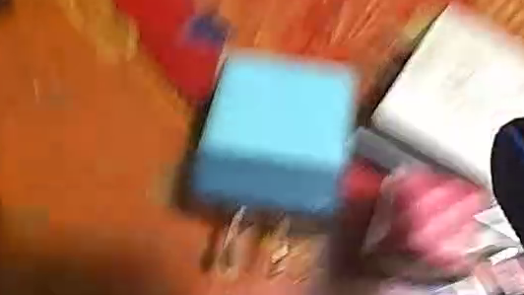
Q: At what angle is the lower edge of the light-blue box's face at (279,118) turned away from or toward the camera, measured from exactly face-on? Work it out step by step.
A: Normal (right, down, forward): x=0.03, y=-0.38, z=-0.92
Result: toward by 25 degrees
